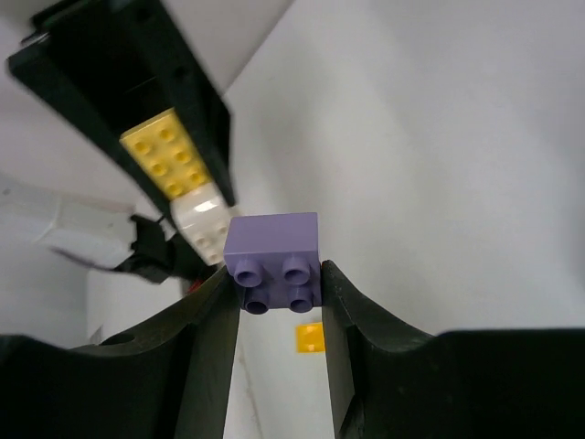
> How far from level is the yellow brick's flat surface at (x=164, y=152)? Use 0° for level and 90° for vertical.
66 deg.
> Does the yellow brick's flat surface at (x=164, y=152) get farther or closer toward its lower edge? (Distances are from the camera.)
Farther.
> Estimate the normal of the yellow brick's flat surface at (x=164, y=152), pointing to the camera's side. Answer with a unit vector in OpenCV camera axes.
(0.18, 0.38, -0.91)
